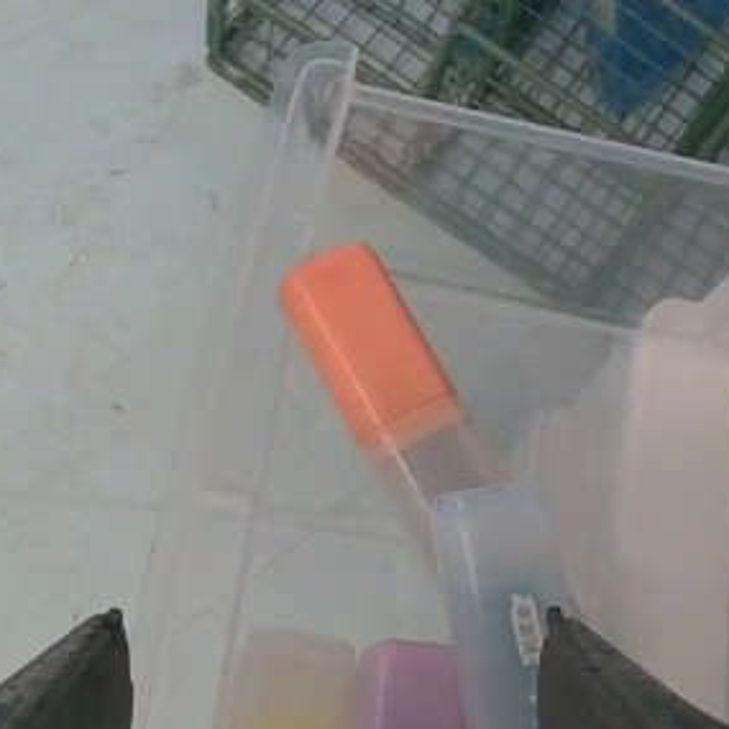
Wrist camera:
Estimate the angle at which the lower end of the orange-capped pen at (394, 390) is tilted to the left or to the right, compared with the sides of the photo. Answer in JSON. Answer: {"direction": "right", "degrees": 31}
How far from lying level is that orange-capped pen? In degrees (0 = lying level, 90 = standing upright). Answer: 0 degrees.
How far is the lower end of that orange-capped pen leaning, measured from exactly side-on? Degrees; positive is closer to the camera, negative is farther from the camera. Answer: 15
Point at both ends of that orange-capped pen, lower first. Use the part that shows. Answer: (474, 524) and (312, 254)
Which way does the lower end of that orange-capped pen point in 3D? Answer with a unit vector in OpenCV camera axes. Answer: x=0.50, y=0.82, z=-0.28
